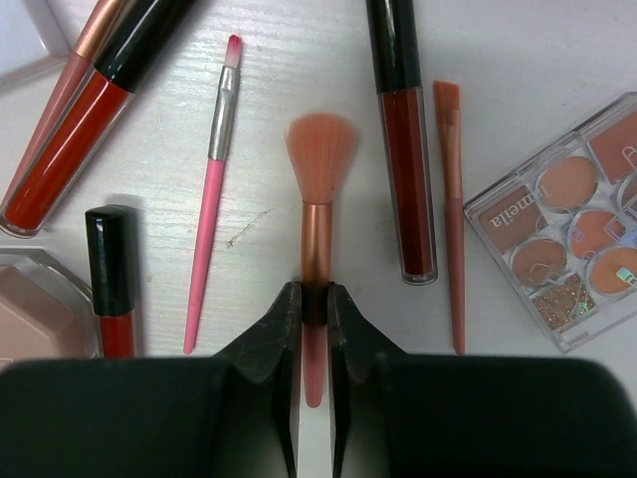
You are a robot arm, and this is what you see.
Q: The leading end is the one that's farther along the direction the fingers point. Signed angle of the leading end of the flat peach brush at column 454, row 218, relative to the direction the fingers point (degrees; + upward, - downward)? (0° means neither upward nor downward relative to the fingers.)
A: 62
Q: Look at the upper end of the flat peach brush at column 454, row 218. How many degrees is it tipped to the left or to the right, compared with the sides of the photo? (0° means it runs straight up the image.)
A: Left by 3 degrees
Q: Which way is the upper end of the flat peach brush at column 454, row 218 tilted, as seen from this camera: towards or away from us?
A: Towards
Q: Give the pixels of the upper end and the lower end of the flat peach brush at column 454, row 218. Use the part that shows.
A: column 446, row 80 and column 460, row 354
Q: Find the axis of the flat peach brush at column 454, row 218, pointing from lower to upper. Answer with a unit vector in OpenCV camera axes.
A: x=-0.17, y=-0.92, z=-0.36
